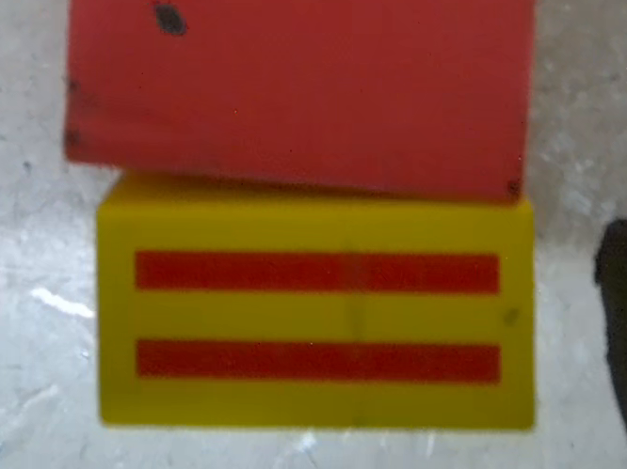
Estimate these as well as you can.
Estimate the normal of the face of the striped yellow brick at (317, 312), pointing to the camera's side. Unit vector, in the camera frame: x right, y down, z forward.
(0.00, 0.47, -0.88)
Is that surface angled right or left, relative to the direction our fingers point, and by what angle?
3 degrees left
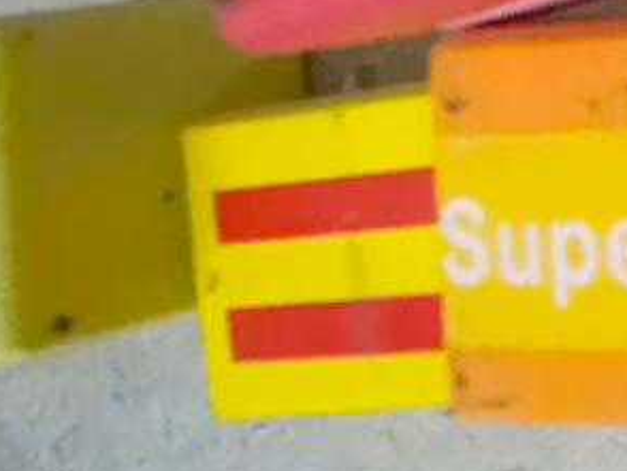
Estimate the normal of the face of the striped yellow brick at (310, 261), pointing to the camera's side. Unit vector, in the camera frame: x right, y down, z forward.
(-0.81, 0.19, -0.56)
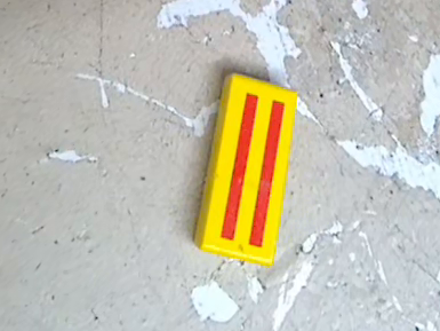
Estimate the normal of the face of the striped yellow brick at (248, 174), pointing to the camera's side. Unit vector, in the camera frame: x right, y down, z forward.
(0.19, 0.03, -0.98)
